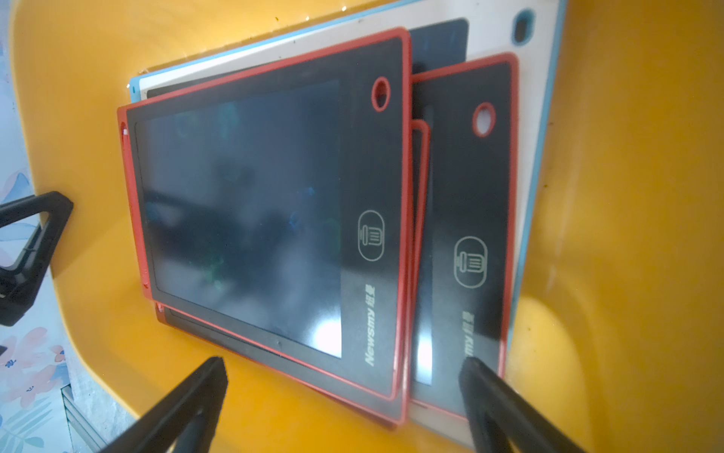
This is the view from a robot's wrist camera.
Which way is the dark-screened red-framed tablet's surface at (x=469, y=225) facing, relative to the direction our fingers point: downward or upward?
upward
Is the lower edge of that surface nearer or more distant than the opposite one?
more distant
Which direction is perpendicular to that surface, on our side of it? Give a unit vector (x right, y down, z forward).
(-0.43, 0.14, -0.89)
